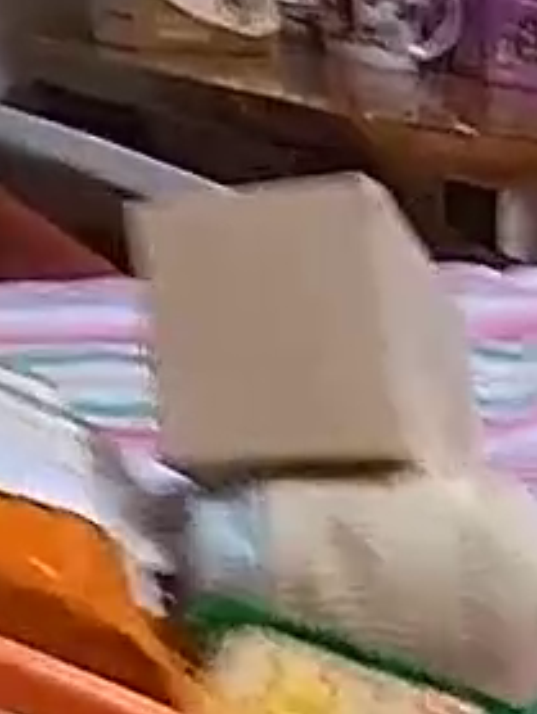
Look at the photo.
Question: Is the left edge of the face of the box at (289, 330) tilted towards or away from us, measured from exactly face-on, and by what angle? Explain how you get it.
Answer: Normal (right, down, forward): [-0.21, -0.21, -0.95]
Result: away by 12°

